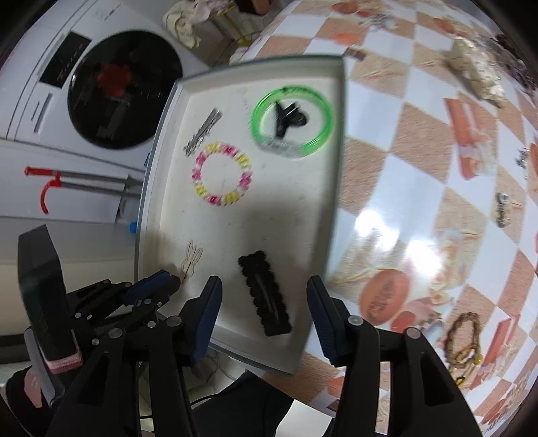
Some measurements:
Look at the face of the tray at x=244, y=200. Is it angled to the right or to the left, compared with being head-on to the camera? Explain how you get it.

Normal (right, down, forward): (-0.35, -0.07, -0.93)
Result: To the left.

